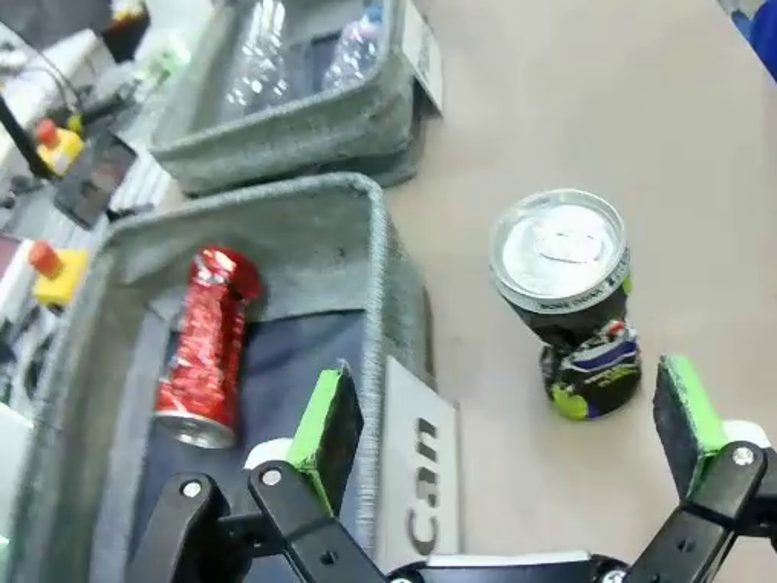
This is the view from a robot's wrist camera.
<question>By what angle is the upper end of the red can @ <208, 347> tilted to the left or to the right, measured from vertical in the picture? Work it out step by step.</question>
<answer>Ends: upper <226, 248>; lower <196, 446>
Result: to the right by 9°</answer>
